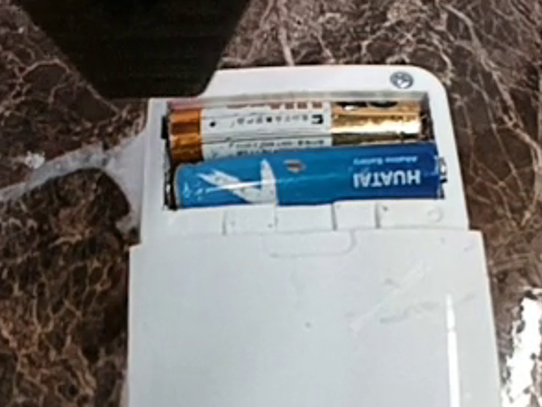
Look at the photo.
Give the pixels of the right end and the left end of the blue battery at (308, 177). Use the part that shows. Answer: (442, 169) and (174, 191)
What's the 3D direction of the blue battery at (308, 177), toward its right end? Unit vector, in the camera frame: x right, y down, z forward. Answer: [1.00, -0.09, -0.04]
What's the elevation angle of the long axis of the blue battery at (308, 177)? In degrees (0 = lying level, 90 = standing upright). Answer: 2°
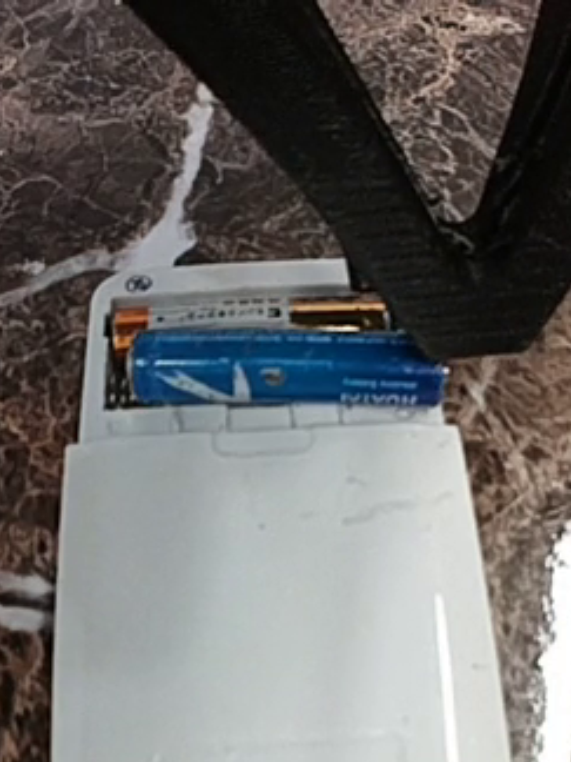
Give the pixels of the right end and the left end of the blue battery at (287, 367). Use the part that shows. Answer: (445, 372) and (130, 367)
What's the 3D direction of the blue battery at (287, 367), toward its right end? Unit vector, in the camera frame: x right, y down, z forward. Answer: [1.00, 0.01, -0.03]
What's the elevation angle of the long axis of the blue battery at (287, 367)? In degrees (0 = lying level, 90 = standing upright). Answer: 0°
